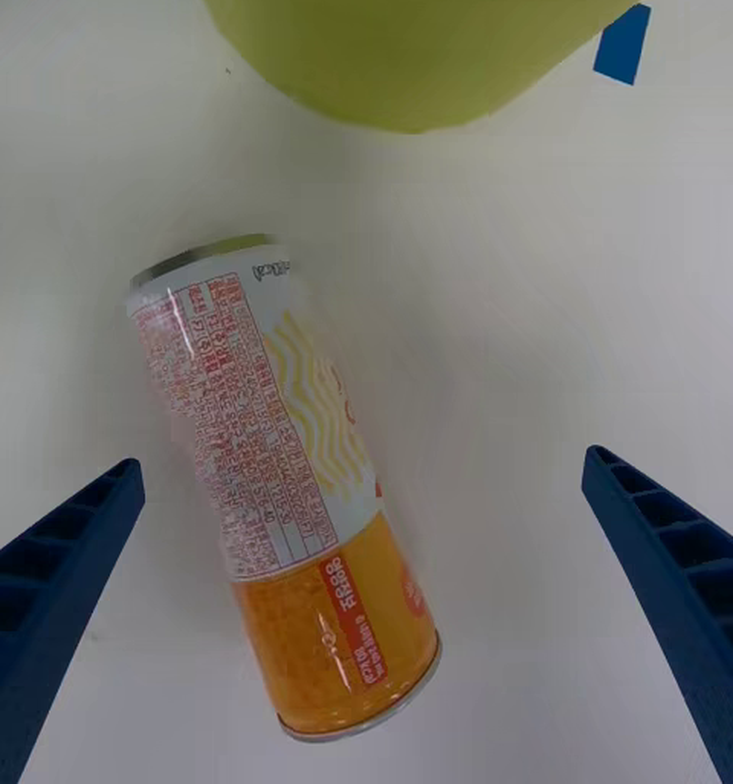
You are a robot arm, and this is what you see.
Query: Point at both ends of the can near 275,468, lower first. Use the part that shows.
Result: 373,724 and 192,249
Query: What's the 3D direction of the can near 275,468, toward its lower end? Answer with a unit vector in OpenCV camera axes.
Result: x=0.37, y=0.93, z=0.10
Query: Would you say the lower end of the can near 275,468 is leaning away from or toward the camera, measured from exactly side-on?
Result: away
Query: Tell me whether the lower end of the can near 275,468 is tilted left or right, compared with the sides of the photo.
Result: right
